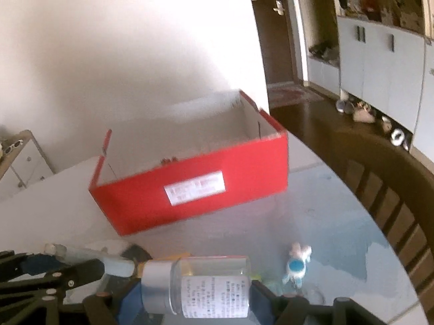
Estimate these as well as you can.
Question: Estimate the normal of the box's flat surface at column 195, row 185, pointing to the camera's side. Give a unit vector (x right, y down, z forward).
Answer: (0.22, 0.58, -0.78)

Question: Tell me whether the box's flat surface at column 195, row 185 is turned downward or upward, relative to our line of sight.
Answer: Downward.

